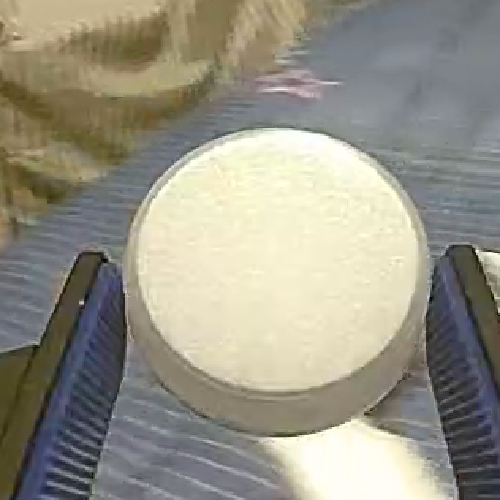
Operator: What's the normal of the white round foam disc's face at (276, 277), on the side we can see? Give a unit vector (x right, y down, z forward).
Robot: x=0.04, y=-0.39, z=-0.92
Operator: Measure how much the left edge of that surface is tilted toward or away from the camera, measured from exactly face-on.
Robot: Toward the camera by 4 degrees
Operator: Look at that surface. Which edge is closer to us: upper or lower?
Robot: The lower edge
